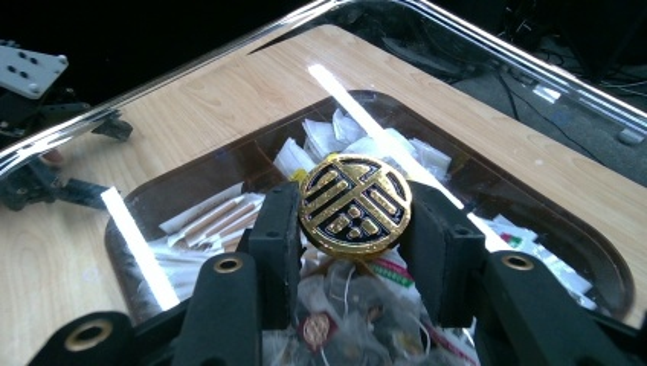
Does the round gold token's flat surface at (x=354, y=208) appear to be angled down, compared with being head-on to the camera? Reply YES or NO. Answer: NO
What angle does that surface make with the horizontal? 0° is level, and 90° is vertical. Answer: 13 deg
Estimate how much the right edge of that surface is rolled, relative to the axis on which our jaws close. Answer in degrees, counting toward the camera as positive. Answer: 9
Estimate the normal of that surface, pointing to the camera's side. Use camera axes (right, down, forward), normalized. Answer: (-0.14, -0.49, -0.86)
